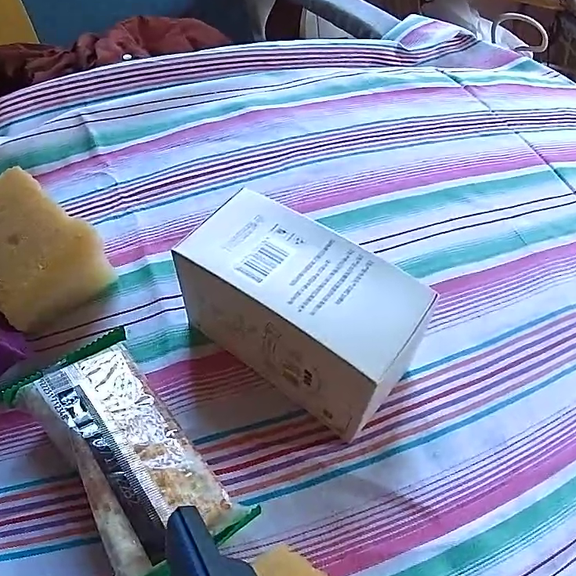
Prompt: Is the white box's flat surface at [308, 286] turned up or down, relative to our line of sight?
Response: Up.

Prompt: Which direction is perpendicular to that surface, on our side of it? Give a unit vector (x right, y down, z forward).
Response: x=0.04, y=-0.65, z=-0.76

